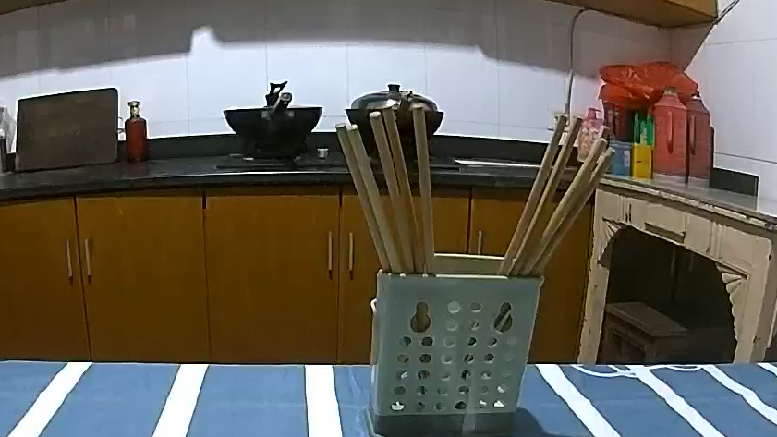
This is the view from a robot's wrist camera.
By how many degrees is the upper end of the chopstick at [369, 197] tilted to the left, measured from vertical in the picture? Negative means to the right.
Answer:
17
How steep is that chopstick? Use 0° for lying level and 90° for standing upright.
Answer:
61°.
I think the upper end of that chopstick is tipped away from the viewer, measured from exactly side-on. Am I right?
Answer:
No.
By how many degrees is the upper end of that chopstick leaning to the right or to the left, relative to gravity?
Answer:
Left by 17°.
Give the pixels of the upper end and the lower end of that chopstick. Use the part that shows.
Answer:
[345, 123] and [391, 272]
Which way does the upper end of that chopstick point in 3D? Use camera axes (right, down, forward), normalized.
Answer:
[-0.23, -0.82, -0.52]
